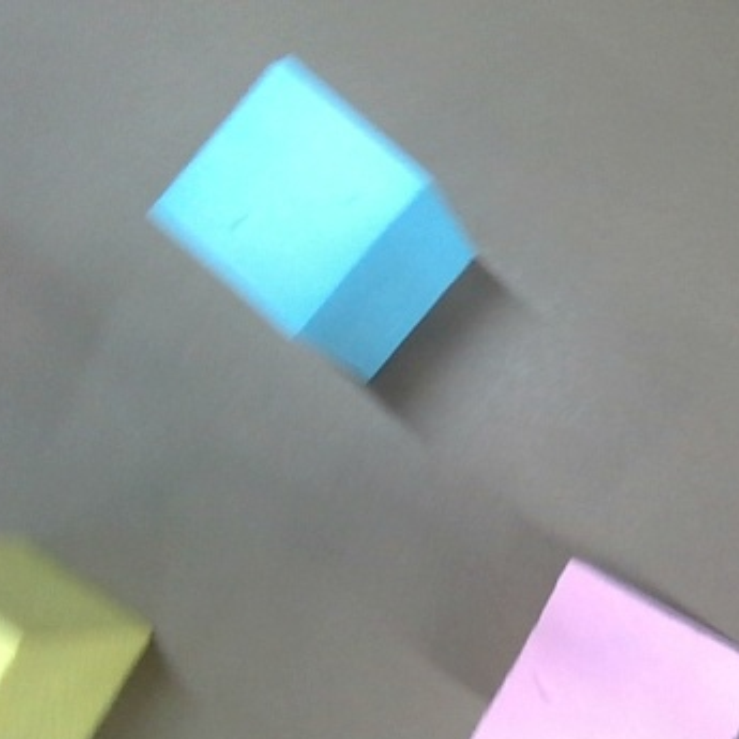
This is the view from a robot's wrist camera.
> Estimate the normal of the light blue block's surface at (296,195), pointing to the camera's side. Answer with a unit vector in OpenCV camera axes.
(-0.34, -0.20, -0.92)
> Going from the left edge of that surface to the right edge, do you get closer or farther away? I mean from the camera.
closer
